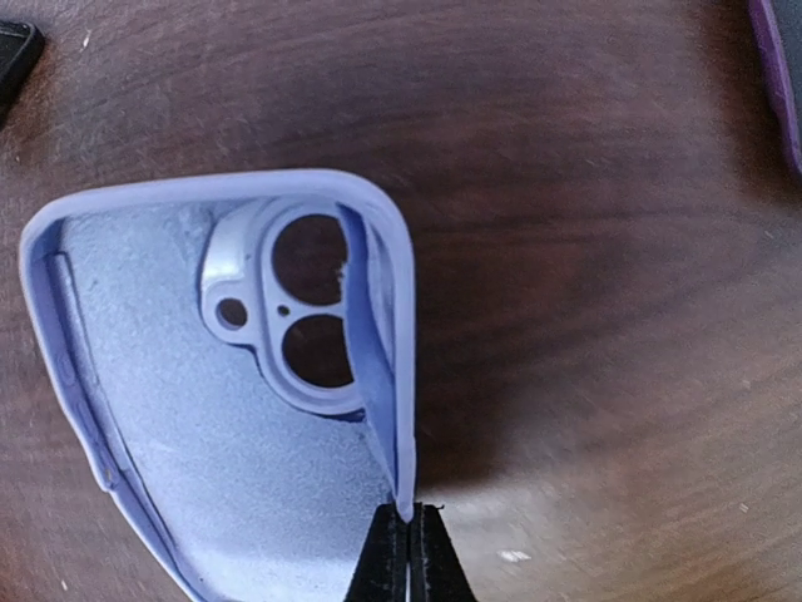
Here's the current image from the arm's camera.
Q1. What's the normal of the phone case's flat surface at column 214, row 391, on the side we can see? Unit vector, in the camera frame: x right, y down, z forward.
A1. x=-0.04, y=0.05, z=-1.00

